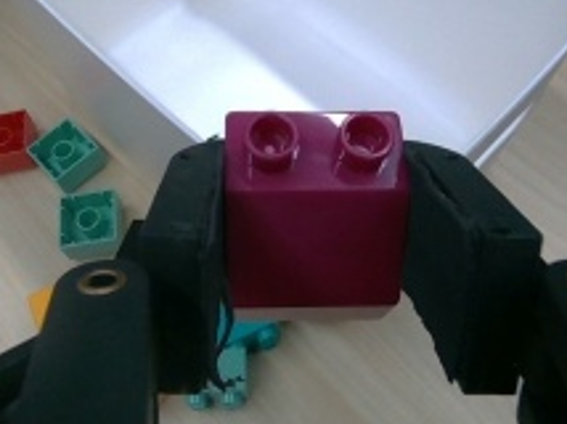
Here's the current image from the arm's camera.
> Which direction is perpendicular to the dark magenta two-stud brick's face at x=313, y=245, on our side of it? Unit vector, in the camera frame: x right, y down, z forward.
(0.01, 0.42, -0.91)
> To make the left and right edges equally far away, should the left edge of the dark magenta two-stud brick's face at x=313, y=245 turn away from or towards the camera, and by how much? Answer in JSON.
{"turn": "away", "degrees": 4}
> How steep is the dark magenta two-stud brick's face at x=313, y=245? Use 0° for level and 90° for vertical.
50 deg.
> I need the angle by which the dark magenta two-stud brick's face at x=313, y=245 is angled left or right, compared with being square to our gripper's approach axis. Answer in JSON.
{"direction": "left", "degrees": 1}
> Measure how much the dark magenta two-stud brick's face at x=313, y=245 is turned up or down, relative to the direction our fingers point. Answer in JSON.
{"direction": "down", "degrees": 1}
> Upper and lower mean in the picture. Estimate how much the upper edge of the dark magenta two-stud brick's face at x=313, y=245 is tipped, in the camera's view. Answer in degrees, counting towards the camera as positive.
28
